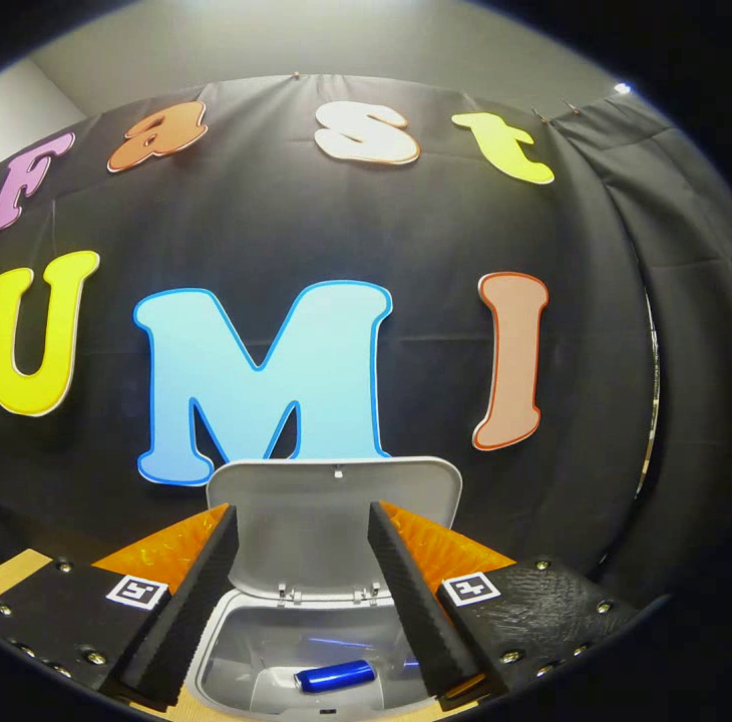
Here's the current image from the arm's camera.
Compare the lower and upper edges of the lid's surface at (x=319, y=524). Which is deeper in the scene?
the lower edge
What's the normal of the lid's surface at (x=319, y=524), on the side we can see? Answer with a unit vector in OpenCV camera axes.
x=0.11, y=0.16, z=-0.98
